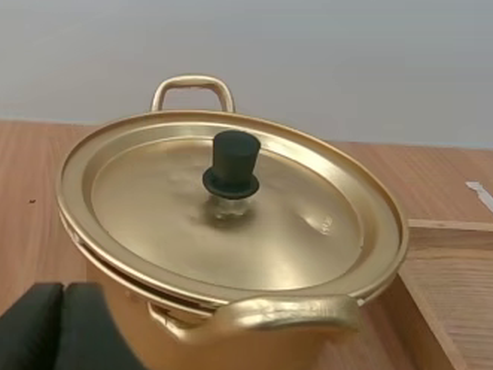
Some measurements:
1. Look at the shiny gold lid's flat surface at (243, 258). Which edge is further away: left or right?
The right edge.
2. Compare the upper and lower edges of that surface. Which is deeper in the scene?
The upper edge.
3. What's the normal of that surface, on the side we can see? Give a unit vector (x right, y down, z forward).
[0.19, -0.84, -0.51]
